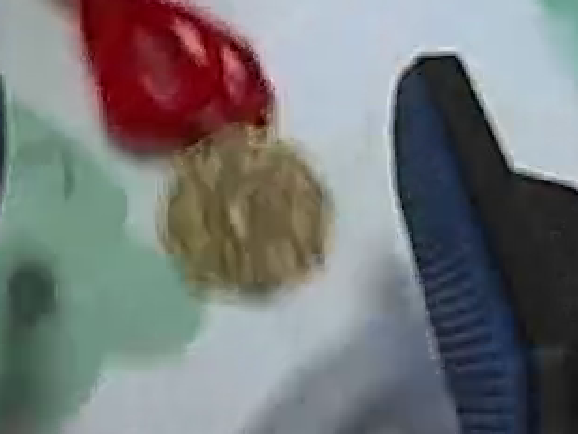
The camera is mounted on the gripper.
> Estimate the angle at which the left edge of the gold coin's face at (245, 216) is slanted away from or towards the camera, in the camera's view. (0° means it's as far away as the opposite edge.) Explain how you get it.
Normal (right, down, forward): [0.05, -0.26, -0.97]
Result: towards by 1 deg
